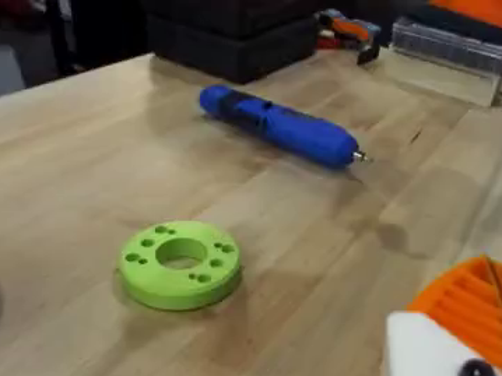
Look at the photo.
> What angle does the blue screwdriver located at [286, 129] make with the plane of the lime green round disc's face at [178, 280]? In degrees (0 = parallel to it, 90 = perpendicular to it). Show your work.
Ends: right [366, 161]; left [201, 94]
Axis, left to right (right, down, forward): (0.77, 0.35, -0.53)
Other normal: (0.03, -0.84, -0.53)
Result: 1 degree.
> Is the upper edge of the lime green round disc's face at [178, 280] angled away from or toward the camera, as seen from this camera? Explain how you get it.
Normal (right, down, forward): (0.03, -0.84, -0.53)
Result: Away.
